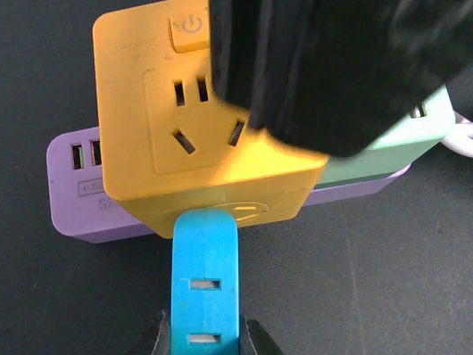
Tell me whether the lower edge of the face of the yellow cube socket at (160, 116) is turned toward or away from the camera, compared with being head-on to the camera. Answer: Toward the camera.
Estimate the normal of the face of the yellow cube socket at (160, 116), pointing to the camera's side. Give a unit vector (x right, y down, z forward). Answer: [0.00, -0.31, -0.95]
